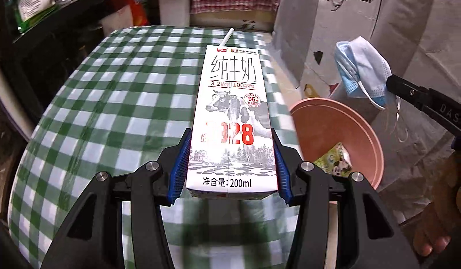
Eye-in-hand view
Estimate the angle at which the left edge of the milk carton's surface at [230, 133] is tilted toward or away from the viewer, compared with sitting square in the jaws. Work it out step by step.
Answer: Normal (right, down, forward): x=0.08, y=-0.46, z=-0.89
Line between the fingertips: x=1.00, y=0.00, z=0.01
Result: Toward by 4°
